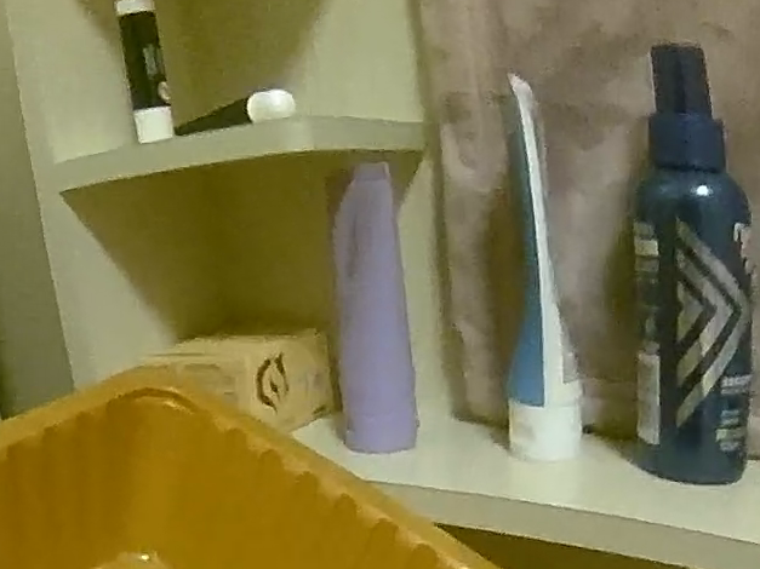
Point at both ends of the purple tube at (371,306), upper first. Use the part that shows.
(359,163) and (379,452)
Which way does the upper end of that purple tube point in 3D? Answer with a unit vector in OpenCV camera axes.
x=-0.05, y=-1.00, z=-0.08
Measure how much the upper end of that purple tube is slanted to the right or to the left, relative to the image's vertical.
left by 4°
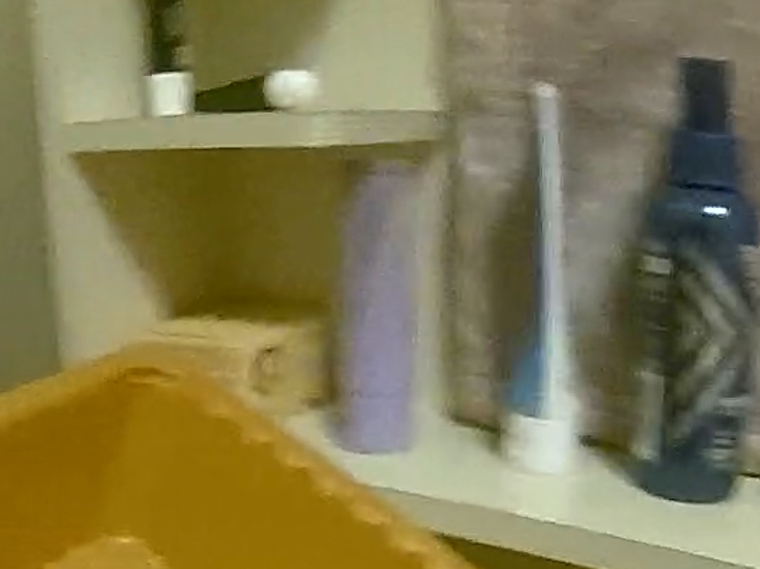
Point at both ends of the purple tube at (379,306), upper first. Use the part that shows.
(382,161) and (373,452)
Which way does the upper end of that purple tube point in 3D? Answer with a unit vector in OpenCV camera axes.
x=0.04, y=-0.99, z=-0.14
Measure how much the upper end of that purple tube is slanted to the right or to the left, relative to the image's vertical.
right by 2°
